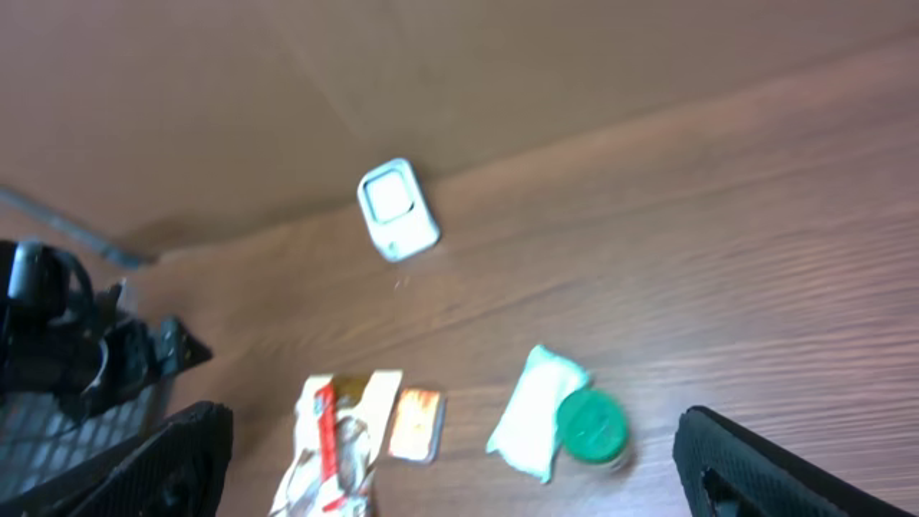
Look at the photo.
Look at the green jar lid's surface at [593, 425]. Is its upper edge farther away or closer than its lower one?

farther away

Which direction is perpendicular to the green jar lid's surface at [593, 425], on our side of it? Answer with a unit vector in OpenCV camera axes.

(-0.37, -0.49, -0.79)

